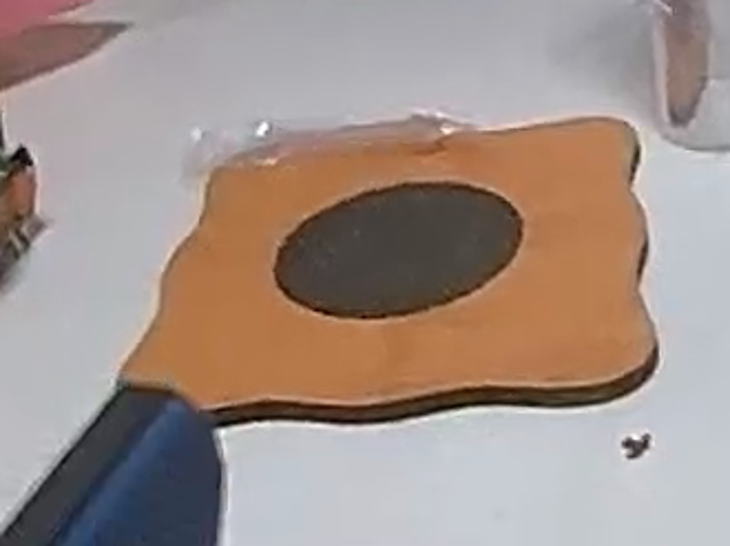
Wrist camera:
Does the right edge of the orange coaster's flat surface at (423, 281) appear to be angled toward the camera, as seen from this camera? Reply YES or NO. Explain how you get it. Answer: Normal (right, down, forward): (-0.20, -0.83, -0.53)
Result: YES
